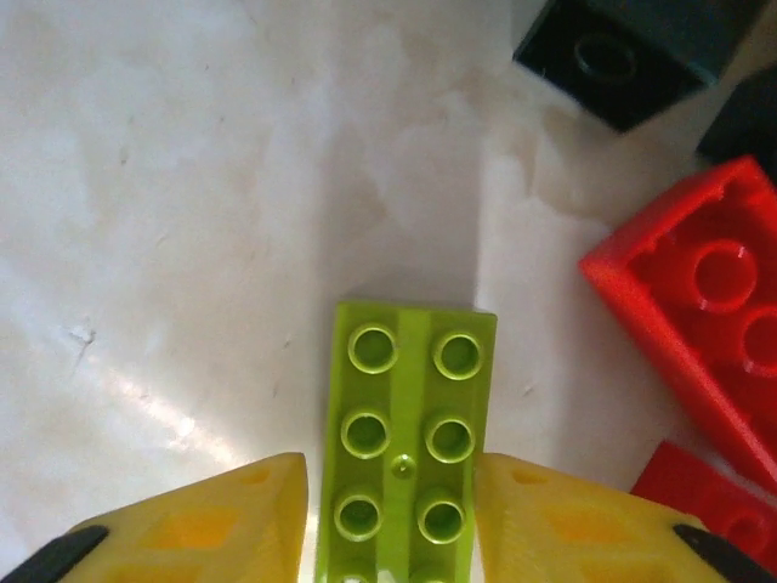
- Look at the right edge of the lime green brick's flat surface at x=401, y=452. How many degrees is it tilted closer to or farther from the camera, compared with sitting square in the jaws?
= 0°
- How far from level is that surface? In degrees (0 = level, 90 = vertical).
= 0°
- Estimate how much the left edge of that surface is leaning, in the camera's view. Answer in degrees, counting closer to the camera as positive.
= 2
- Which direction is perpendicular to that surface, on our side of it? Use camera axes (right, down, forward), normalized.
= [0.01, 0.04, -1.00]
